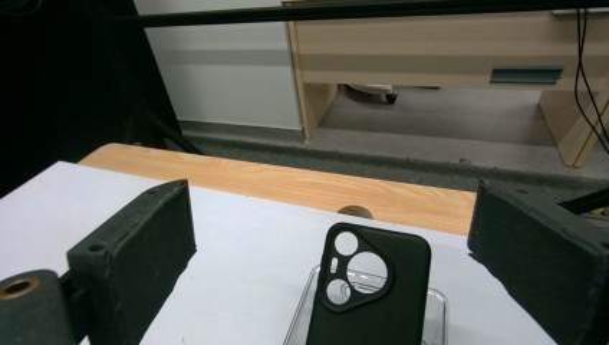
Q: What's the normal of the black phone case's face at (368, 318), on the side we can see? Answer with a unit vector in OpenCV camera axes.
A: (-0.29, -0.31, -0.90)
